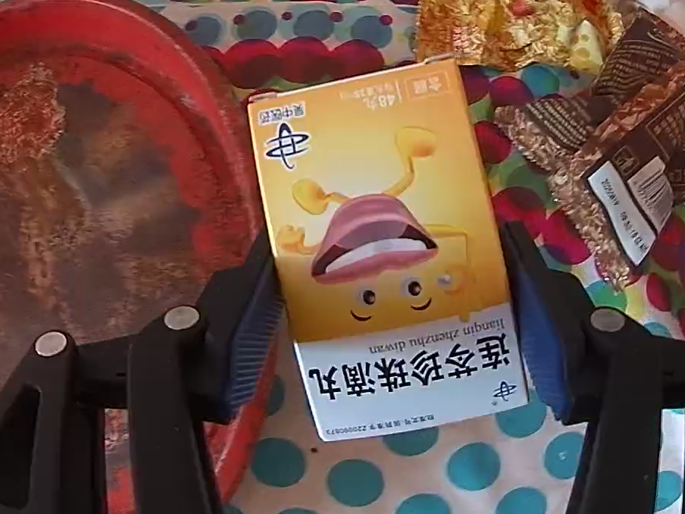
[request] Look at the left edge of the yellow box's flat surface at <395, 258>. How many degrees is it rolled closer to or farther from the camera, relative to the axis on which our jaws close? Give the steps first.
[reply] Normal (right, down, forward): (-0.22, 0.09, -0.97)
Line between the fingertips: (1.00, 0.02, -0.09)
Result: farther by 7°
